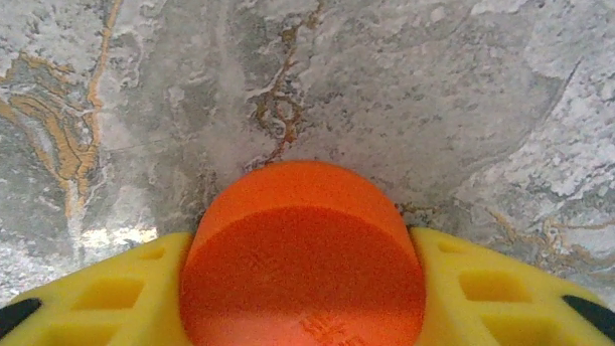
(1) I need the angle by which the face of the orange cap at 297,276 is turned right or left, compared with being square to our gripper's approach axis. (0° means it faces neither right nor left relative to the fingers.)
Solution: Left by 2 degrees.
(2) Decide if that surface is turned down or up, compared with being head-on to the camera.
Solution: Down.
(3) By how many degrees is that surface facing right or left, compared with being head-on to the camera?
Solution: Left by 1 degree.
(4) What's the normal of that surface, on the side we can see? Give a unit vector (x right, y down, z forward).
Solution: x=0.00, y=0.38, z=-0.93
